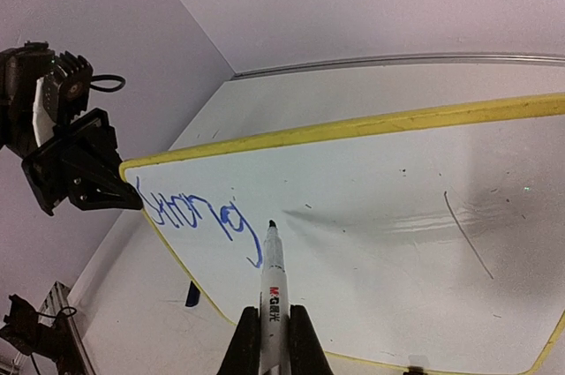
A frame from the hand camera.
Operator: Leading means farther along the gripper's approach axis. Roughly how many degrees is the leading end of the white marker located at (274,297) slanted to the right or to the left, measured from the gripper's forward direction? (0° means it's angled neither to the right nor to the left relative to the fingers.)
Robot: 1 deg to the left
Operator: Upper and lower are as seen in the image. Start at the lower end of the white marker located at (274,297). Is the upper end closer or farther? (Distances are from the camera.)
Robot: farther
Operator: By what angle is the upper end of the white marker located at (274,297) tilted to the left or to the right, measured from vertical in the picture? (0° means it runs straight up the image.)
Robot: 1 deg to the left
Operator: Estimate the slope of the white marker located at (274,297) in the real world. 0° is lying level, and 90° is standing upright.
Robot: 20 deg
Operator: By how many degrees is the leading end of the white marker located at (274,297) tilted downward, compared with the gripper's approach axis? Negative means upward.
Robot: 6
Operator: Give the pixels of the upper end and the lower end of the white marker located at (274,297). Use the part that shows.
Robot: (273,221) and (275,374)
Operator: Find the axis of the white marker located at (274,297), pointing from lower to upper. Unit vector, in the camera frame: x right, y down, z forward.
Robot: [-0.03, -0.43, 0.90]
